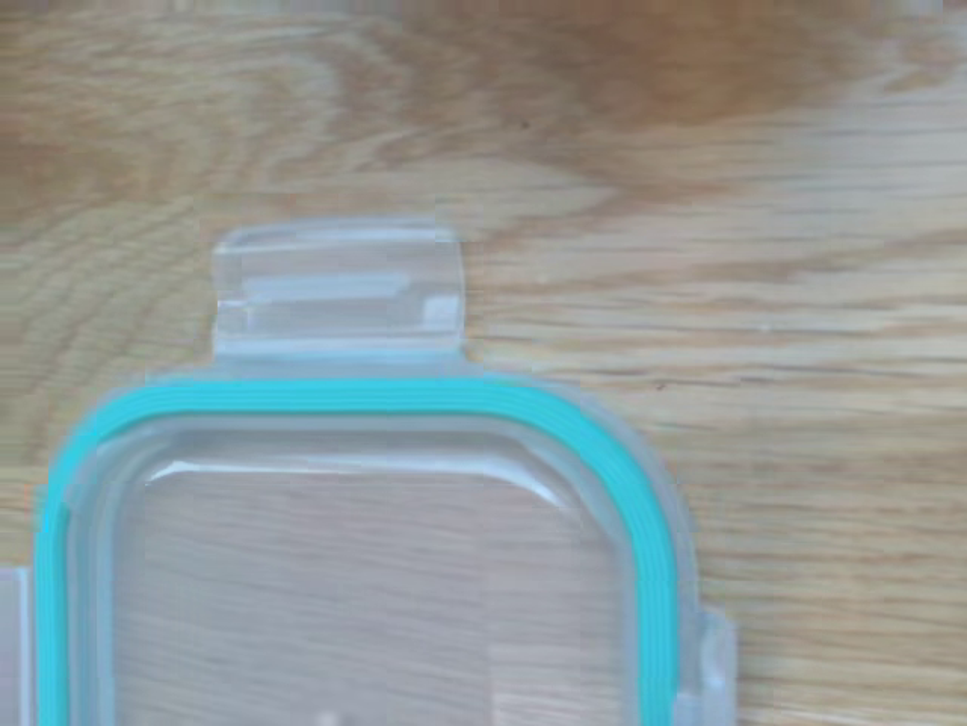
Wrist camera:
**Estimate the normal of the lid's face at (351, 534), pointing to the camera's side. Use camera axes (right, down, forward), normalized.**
x=-0.27, y=0.00, z=-0.96

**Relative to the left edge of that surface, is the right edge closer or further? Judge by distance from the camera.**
Closer.

